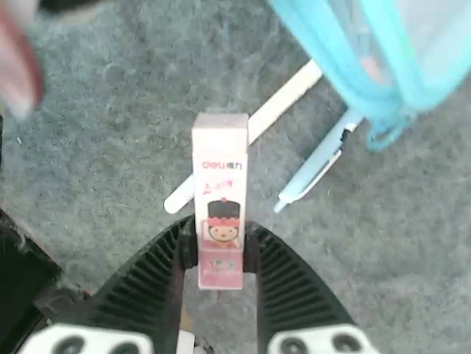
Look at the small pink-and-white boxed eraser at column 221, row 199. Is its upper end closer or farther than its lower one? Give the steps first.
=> Ends: upper column 218, row 112; lower column 224, row 290
Axis, lower to upper (right, down, forward): (-0.01, -0.89, -0.46)
Result: closer
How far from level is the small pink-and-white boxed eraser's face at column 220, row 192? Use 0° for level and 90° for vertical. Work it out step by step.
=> Normal (right, down, forward): (-0.12, 0.46, -0.88)
Up: (0.05, 0.33, -0.94)
Result: 13 degrees
